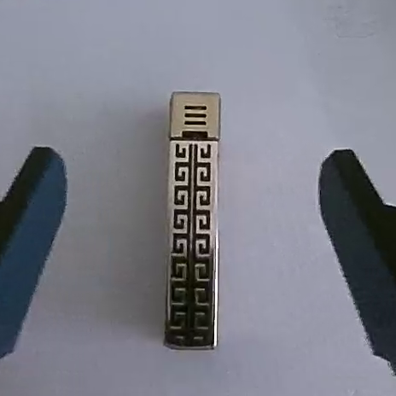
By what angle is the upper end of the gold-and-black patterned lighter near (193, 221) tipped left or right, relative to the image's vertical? 0°
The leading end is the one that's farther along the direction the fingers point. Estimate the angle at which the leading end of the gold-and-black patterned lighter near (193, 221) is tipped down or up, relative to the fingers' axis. 52° up
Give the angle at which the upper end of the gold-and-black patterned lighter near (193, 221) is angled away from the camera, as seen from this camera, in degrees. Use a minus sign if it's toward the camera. 1
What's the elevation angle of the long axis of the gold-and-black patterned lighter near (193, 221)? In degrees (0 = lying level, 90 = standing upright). 5°
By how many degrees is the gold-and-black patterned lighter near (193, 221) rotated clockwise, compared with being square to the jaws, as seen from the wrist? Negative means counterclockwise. 0
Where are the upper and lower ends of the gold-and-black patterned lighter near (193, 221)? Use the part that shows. (192, 92) and (193, 348)
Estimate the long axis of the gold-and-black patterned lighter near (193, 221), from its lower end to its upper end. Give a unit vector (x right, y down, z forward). [-0.01, -1.00, 0.06]
